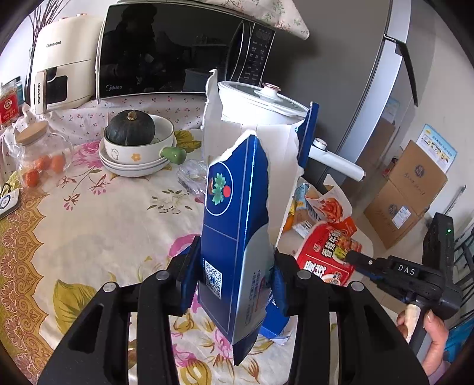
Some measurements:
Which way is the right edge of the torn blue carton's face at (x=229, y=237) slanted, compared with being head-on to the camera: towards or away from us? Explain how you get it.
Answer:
Normal (right, down, forward): (-0.70, 0.01, -0.72)
Result: towards us
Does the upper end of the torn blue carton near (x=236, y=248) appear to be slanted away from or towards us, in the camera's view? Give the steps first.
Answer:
Ends: upper (x=238, y=129); lower (x=232, y=364)
Axis, lower to upper (right, down, forward): (0.02, -1.00, -0.09)
Result: towards us
